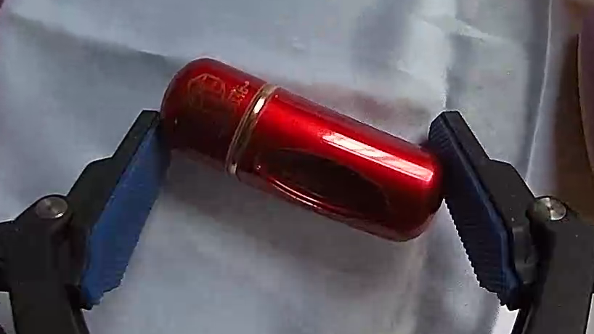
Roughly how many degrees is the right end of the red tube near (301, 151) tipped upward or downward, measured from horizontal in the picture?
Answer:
25 degrees downward
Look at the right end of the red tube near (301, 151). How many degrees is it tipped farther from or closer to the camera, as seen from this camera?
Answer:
4 degrees closer to the camera
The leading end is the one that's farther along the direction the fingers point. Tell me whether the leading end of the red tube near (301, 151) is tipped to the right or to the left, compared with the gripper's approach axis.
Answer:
to the left
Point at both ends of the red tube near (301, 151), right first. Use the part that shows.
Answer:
(437, 208) and (169, 84)
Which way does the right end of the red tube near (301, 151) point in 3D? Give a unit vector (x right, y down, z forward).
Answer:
x=0.90, y=0.43, z=-0.05
